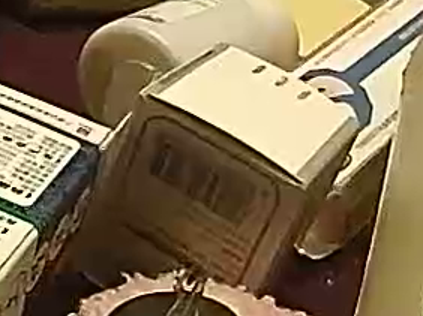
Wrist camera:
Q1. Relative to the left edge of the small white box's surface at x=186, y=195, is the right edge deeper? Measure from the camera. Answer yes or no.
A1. No

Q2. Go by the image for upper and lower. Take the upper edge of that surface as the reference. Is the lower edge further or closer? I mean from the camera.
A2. Further

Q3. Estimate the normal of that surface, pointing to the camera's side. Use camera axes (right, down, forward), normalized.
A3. (-0.40, 0.47, -0.79)

